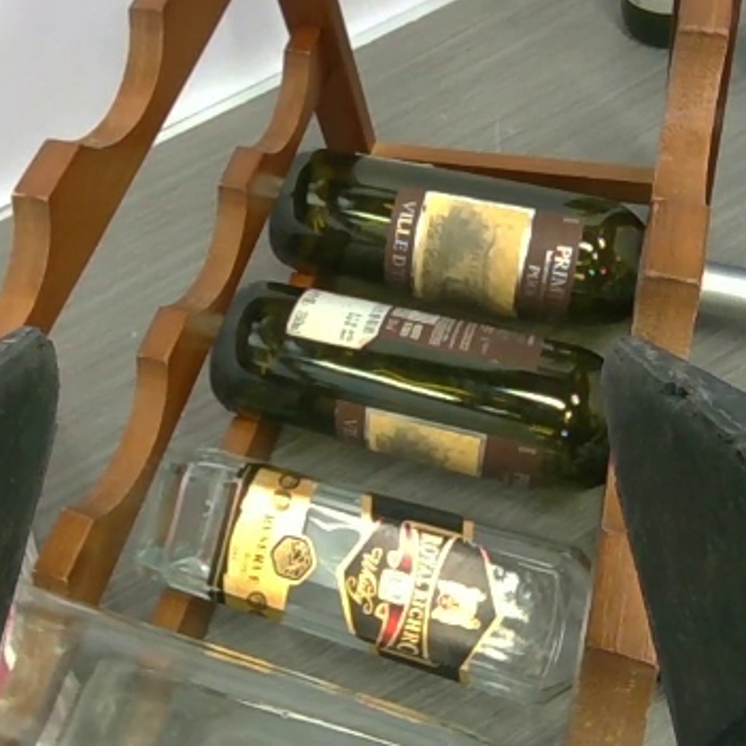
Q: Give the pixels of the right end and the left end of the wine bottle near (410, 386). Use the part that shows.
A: (612, 442) and (217, 332)
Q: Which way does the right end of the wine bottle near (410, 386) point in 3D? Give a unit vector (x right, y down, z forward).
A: (0.95, 0.26, -0.18)
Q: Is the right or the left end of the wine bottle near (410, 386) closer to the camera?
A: the right end
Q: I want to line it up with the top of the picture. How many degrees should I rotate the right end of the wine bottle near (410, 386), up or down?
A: turn it 15 degrees up
